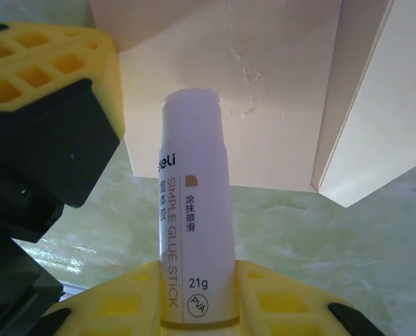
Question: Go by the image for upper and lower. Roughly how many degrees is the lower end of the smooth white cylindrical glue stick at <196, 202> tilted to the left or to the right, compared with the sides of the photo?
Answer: 1 degree right

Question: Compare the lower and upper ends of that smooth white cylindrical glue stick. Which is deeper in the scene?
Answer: upper

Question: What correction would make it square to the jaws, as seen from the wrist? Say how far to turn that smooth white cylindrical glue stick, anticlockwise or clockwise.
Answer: 0 degrees

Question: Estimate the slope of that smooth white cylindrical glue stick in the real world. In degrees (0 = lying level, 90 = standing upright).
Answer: 59 degrees

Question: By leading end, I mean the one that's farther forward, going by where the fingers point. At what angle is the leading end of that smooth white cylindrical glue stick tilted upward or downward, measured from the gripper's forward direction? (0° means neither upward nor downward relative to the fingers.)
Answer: 48 degrees up

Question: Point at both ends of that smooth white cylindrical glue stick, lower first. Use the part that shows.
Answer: <199, 327> and <193, 89>

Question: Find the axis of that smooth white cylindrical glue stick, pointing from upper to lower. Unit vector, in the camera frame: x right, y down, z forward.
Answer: (0.04, 0.95, -0.30)

